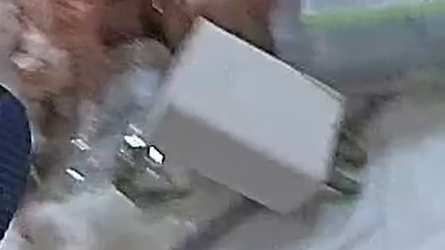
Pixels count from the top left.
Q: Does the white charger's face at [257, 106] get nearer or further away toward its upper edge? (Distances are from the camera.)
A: further away
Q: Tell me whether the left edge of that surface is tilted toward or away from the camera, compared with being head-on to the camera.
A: toward
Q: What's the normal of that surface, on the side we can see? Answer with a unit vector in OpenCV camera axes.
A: x=0.39, y=-0.54, z=-0.75
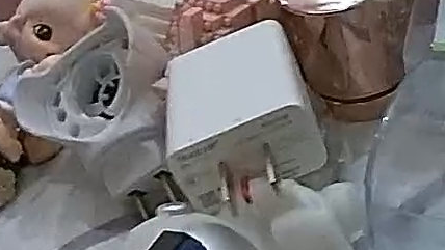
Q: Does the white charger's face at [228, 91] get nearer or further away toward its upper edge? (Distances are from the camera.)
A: further away
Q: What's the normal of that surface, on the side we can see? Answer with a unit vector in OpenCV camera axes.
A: x=-0.38, y=-0.73, z=-0.57
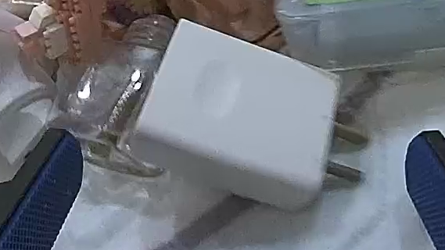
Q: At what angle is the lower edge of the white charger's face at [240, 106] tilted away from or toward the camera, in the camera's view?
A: 27° toward
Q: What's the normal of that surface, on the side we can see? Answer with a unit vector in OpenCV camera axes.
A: x=0.29, y=-0.39, z=-0.87
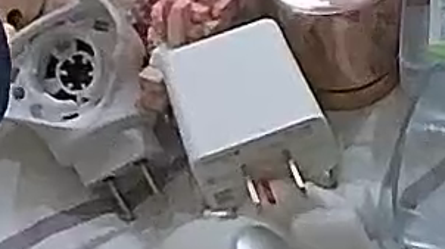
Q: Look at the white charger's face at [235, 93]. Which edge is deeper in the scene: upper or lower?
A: upper
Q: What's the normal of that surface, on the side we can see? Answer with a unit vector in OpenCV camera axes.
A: x=-0.24, y=-0.68, z=-0.70
